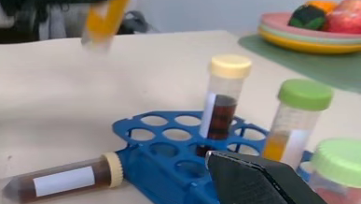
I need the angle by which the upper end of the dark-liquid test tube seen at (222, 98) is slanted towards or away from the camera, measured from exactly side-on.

Towards by 22 deg

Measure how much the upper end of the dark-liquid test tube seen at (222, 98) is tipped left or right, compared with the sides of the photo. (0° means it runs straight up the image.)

Right by 13 deg

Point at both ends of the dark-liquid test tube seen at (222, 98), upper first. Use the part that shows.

(232, 54) and (212, 139)

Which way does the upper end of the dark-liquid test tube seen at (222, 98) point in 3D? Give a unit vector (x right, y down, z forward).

x=0.13, y=-0.91, z=-0.40

